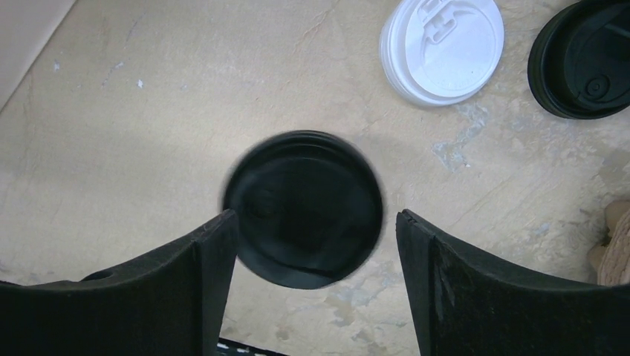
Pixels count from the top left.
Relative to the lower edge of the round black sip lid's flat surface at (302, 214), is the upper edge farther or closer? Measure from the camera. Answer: Closer
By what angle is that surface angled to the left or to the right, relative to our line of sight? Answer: 8 degrees to the left
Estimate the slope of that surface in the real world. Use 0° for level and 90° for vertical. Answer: 2 degrees
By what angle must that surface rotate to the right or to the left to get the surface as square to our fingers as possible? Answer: Turn it 5 degrees to the right
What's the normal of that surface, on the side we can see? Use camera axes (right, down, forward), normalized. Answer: (-0.09, 0.26, -0.96)
